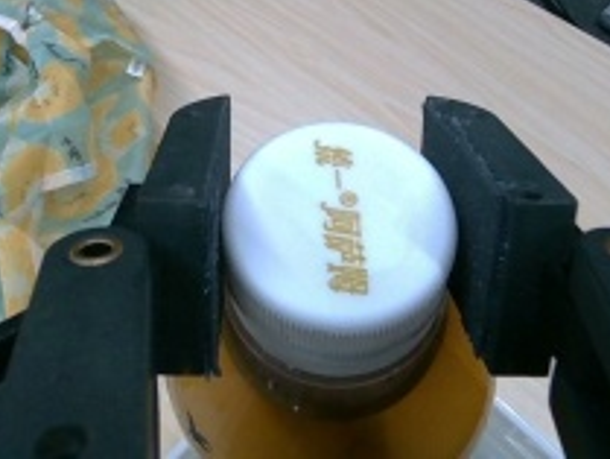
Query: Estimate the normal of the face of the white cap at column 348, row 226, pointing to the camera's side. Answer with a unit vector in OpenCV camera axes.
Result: [0.04, -0.53, -0.85]
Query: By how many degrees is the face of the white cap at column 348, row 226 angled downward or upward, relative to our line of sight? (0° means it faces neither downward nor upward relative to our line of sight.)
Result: Up by 32°.
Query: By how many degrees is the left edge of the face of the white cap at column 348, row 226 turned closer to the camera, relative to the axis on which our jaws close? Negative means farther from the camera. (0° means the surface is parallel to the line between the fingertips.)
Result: 0
